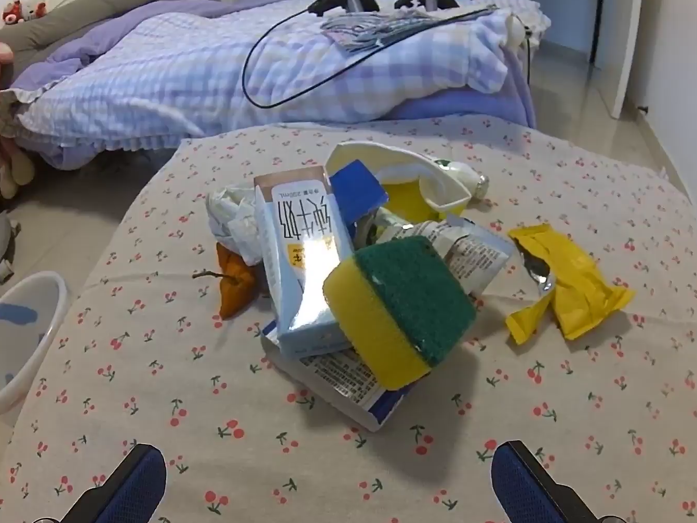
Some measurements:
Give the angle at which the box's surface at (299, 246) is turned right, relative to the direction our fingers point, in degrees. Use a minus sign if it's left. 1
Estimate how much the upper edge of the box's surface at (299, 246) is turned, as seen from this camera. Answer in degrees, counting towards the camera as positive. -40
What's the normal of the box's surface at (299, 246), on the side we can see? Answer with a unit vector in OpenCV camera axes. [0.06, -0.60, -0.80]
